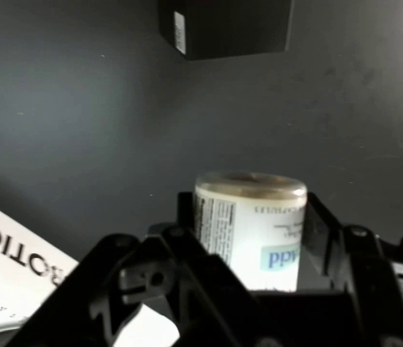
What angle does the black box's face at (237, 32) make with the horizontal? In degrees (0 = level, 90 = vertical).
3°

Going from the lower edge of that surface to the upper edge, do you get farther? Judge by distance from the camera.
no

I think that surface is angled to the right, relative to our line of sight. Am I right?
yes

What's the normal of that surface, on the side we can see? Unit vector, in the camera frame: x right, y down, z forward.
x=0.23, y=0.54, z=-0.81

